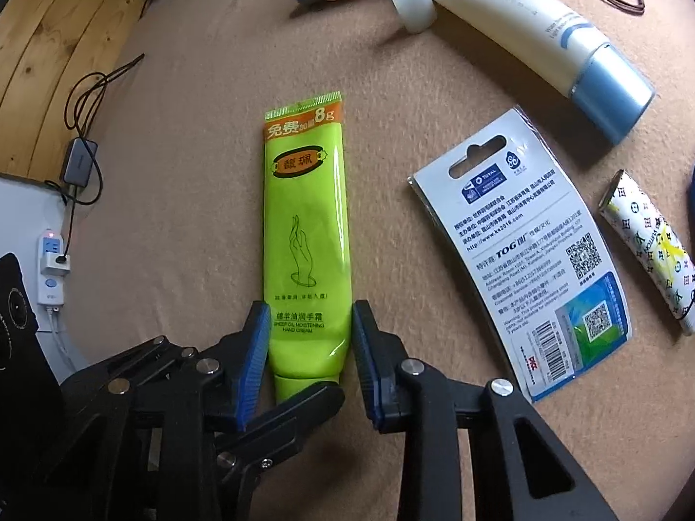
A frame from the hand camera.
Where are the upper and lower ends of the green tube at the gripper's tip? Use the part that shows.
[300, 92] and [313, 401]
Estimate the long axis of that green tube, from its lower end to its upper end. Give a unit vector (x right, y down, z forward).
x=-0.07, y=-0.98, z=0.17
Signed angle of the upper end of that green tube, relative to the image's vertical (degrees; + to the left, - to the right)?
2
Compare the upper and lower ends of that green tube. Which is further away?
The upper end
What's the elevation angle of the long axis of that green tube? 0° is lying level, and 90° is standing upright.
5°
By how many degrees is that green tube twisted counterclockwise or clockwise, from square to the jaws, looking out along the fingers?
Counterclockwise by 3°
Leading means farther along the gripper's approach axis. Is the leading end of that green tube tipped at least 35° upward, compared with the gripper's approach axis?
Yes
